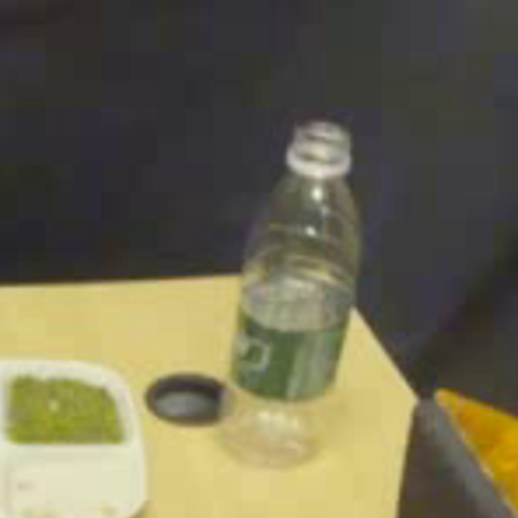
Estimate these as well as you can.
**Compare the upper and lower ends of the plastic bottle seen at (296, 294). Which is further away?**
The lower end.

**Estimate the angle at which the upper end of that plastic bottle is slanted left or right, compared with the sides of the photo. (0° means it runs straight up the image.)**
Right by 11°.

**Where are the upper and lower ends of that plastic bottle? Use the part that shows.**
(326, 123) and (261, 463)

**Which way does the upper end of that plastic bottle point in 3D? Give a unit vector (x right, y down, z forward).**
[0.12, -0.89, -0.44]

